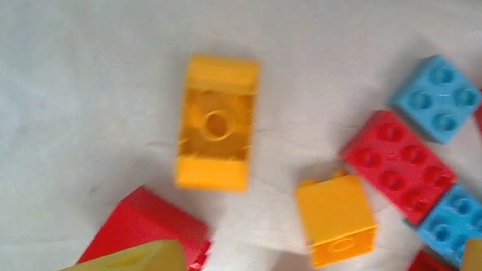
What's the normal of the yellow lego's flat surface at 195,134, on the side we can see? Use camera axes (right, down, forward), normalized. x=0.01, y=0.10, z=-0.99
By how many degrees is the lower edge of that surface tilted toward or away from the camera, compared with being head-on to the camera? 6° away from the camera
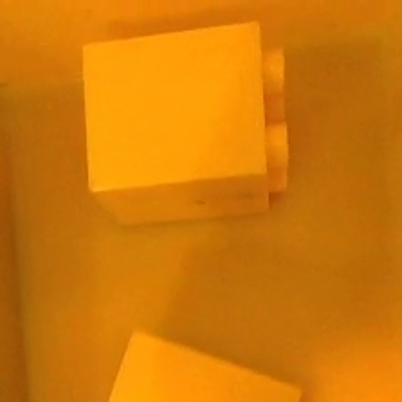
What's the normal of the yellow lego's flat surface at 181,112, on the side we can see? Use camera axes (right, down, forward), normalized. x=-0.11, y=-0.23, z=-0.97
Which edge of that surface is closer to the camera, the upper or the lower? the lower edge
